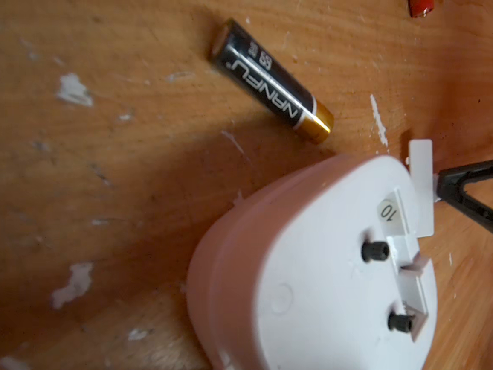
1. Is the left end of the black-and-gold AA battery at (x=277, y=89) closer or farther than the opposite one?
closer
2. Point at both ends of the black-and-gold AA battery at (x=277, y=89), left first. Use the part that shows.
(x=217, y=34) and (x=328, y=135)
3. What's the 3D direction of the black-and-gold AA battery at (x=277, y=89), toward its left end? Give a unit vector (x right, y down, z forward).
x=-0.80, y=-0.41, z=-0.44
